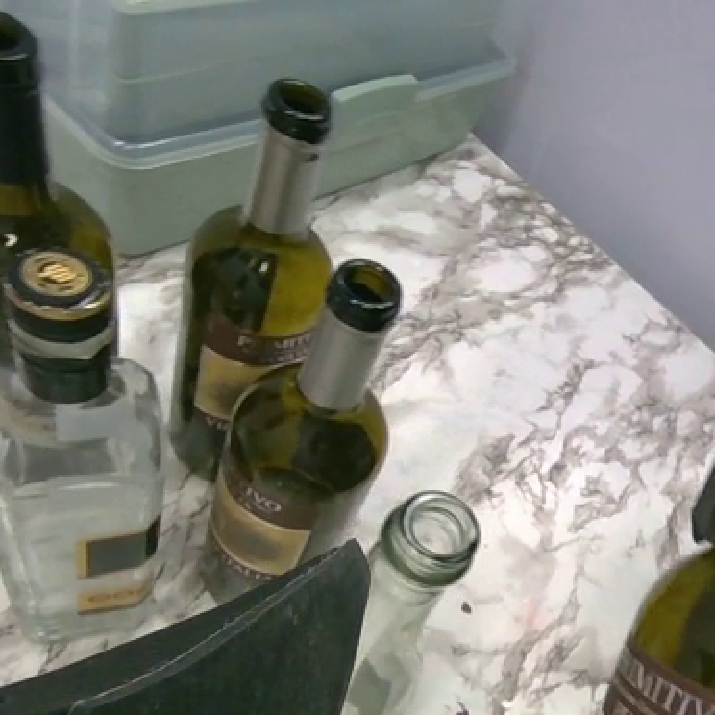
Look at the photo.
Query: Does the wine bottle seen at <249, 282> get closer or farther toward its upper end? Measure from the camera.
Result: closer
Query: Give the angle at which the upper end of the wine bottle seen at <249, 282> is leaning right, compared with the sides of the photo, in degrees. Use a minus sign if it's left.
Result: 22
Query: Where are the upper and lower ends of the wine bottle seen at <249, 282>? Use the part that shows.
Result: <325, 93> and <176, 469>
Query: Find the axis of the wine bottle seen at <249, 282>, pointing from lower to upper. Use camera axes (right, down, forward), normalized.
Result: (0.36, -0.66, -0.66)
